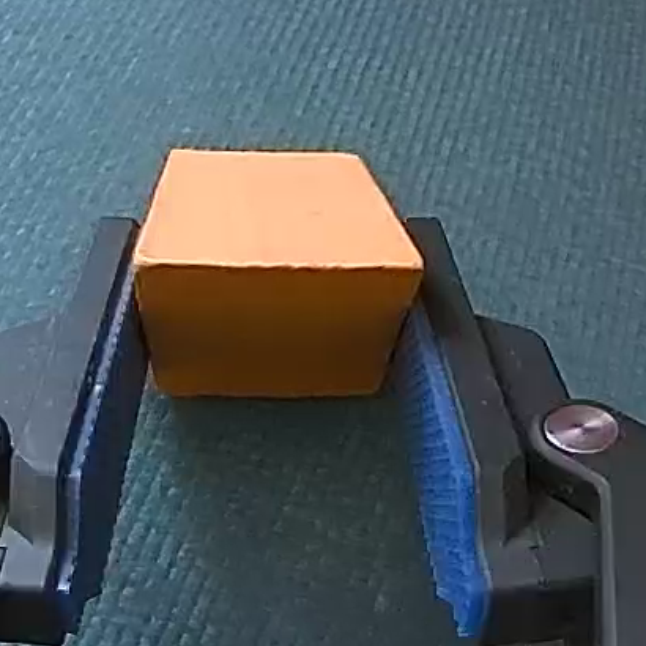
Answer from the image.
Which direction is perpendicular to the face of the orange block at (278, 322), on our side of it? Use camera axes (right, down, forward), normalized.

[0.01, 0.85, -0.53]

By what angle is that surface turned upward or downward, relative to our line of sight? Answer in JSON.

{"direction": "down", "degrees": 58}

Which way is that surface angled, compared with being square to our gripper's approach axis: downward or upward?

Down.

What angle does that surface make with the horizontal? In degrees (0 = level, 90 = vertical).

81 degrees.

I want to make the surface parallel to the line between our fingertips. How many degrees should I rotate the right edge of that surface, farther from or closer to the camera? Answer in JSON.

{"turn": "farther", "degrees": 1}

